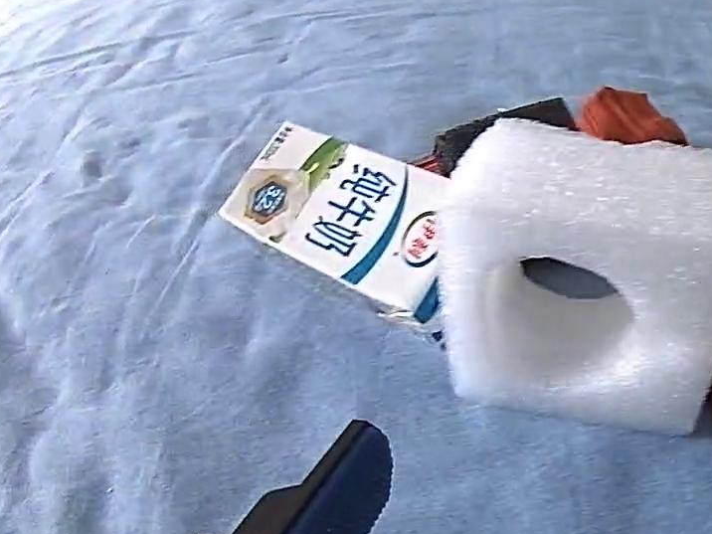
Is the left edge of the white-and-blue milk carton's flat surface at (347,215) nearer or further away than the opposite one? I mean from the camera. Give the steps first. Normal (right, down, forward): (-0.44, -0.44, -0.79)
Result: Further away.
